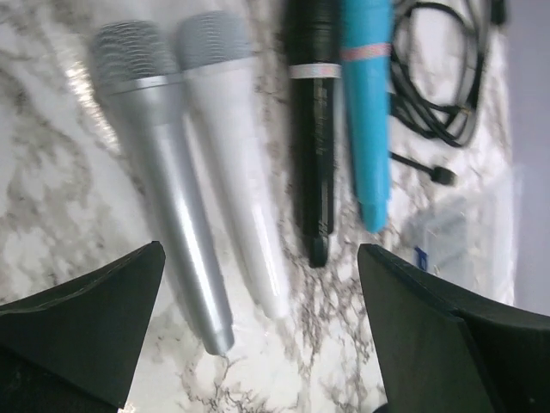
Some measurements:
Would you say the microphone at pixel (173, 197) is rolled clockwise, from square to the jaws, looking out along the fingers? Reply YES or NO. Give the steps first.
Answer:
Ends: upper (114, 23); lower (226, 352)
Axis, lower to upper (right, down, forward): x=-0.18, y=-0.89, z=-0.41
Fingers: x=0.00, y=-0.76, z=0.65
Result: NO
